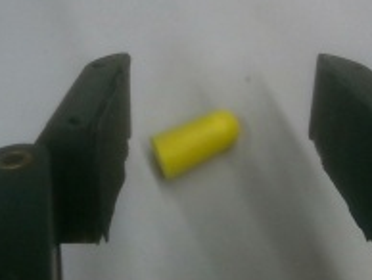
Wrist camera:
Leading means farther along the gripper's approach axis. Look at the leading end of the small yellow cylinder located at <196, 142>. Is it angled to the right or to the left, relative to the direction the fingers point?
right
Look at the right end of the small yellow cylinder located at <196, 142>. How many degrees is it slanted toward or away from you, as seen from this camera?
12° away
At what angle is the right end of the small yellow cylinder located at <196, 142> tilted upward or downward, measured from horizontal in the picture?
27° up
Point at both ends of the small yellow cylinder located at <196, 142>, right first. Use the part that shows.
<239, 121> and <153, 164>
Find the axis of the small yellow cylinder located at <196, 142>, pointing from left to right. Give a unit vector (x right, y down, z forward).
[0.88, -0.43, 0.18]
